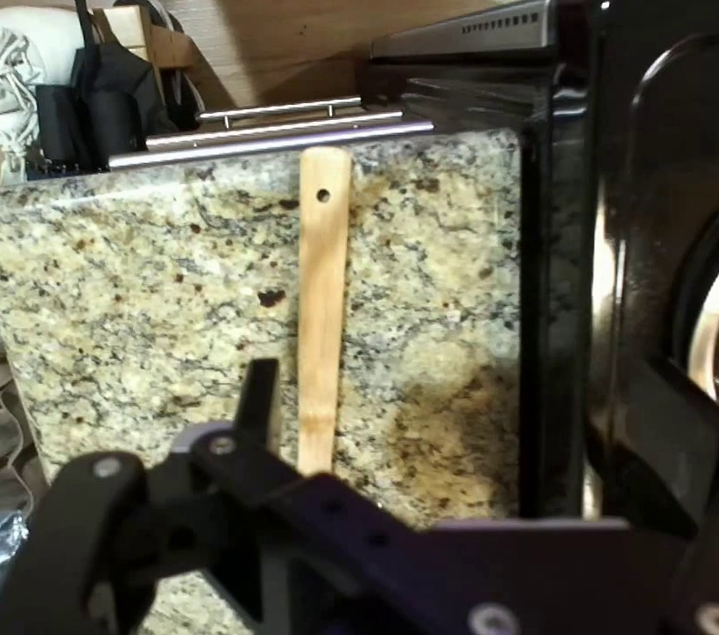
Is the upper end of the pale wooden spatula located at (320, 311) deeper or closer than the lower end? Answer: closer
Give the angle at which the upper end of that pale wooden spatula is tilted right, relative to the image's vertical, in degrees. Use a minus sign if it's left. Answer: 2
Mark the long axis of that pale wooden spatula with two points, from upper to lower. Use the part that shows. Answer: (325, 147) and (315, 474)
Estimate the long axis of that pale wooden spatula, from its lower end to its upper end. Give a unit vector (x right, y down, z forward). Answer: (0.05, -0.92, -0.38)
